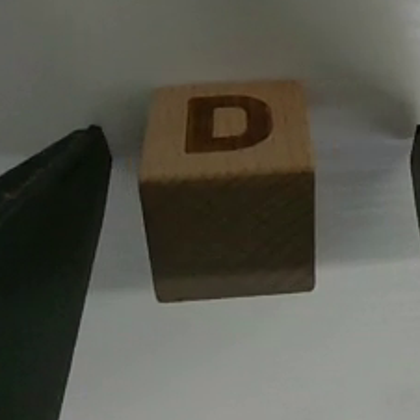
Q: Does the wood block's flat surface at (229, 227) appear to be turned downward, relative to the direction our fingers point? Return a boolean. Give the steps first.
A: Normal (right, down, forward): [0.00, 0.60, -0.80]
Fingers: [0.05, -0.88, 0.47]
Result: false
